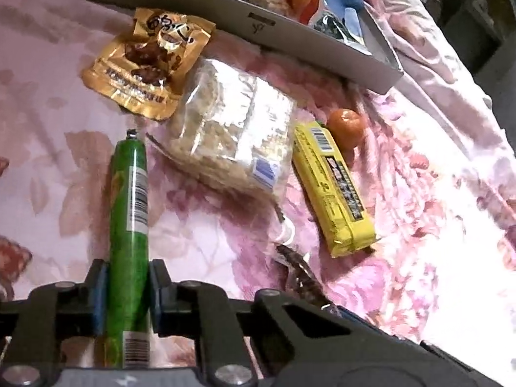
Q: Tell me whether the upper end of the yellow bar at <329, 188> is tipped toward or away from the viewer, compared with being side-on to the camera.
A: Away.
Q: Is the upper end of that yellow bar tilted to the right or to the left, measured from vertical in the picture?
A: Left.
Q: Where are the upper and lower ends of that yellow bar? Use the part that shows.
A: <300, 123> and <354, 255>
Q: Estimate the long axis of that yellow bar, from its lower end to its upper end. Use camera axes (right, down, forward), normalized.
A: [-0.32, -0.88, 0.34]
